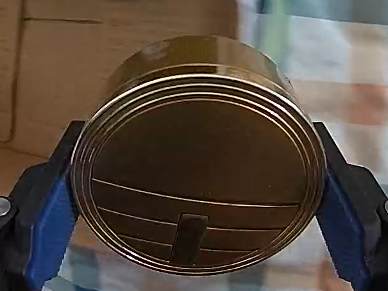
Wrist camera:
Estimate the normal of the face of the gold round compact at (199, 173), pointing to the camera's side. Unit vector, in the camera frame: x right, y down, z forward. [0.00, 0.44, -0.90]
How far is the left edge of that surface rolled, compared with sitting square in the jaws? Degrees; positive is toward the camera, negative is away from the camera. 0
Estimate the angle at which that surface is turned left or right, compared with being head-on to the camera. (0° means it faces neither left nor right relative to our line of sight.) right by 1°
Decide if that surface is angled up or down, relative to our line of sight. down
